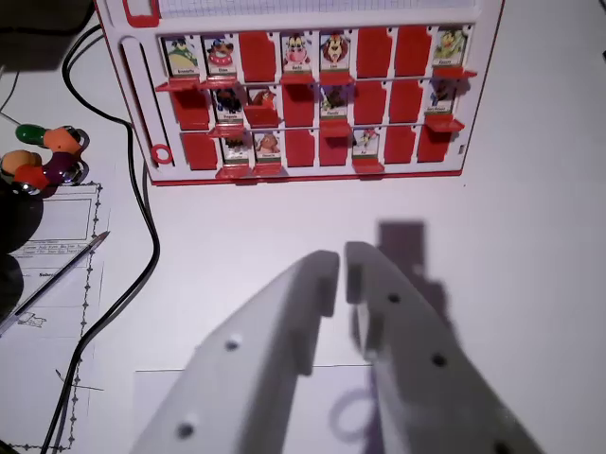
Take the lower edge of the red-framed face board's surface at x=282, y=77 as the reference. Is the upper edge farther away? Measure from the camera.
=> No
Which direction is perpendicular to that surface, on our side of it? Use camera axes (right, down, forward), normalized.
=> [0.03, 0.61, -0.79]
